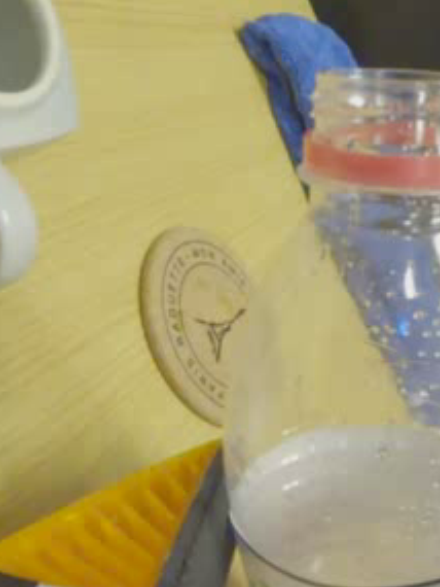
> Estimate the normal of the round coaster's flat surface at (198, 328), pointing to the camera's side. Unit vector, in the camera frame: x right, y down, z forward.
x=0.78, y=-0.38, z=-0.50
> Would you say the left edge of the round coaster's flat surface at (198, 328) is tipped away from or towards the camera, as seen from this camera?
Towards
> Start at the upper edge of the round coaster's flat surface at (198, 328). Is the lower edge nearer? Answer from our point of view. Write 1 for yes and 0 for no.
1
